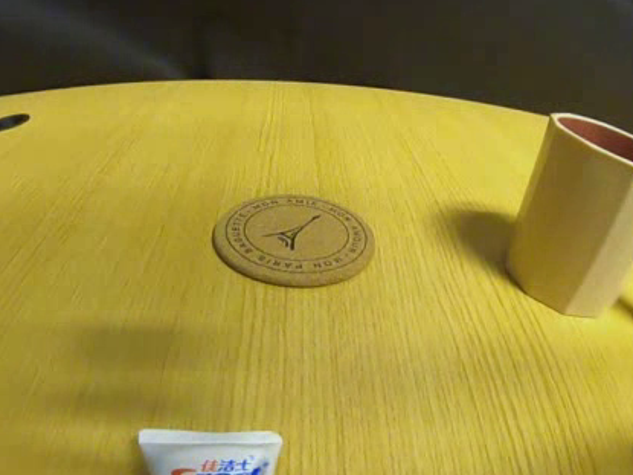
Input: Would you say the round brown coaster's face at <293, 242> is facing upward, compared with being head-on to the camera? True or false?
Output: True
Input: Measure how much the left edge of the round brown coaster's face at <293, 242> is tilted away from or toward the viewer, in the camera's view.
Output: 7° toward
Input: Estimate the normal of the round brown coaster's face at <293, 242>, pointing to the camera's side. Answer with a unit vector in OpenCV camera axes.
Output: x=0.11, y=-0.81, z=-0.58
